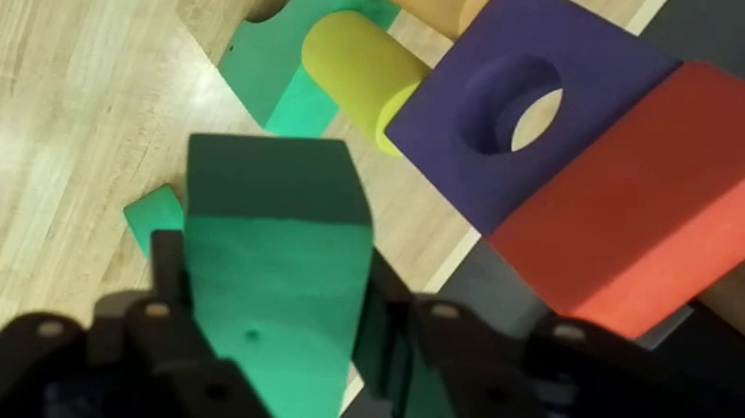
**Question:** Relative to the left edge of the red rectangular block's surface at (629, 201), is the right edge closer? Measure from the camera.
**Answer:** Yes

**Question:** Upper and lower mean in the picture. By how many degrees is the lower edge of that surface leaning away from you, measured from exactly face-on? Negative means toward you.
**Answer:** -23

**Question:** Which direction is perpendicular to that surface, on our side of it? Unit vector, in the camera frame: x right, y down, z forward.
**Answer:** [-0.56, -0.36, -0.74]

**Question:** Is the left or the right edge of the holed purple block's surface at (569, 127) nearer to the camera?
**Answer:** Right

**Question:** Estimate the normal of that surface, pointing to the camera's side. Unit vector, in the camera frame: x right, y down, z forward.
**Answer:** [-0.65, -0.32, -0.70]

